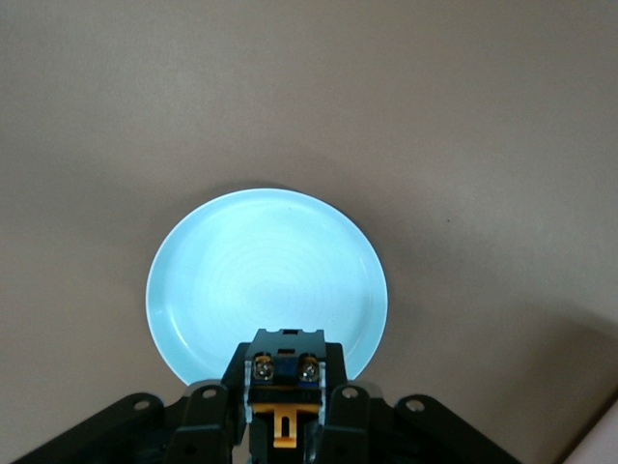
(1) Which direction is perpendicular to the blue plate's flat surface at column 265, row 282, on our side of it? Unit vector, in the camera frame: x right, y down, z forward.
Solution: (0.01, 0.22, -0.97)
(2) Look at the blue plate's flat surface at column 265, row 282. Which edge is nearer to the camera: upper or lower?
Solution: The upper edge.
